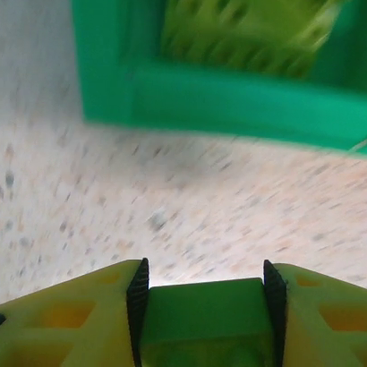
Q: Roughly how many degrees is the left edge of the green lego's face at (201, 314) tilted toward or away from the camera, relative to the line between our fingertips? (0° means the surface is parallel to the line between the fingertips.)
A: 3 degrees away from the camera
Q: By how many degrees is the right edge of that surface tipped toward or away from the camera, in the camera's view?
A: 5 degrees toward the camera
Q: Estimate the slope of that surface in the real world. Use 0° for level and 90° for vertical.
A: 75 degrees
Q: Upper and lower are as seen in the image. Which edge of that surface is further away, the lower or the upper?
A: The upper edge
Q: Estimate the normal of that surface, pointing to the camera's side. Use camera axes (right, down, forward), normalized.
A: [-0.09, -0.86, -0.51]
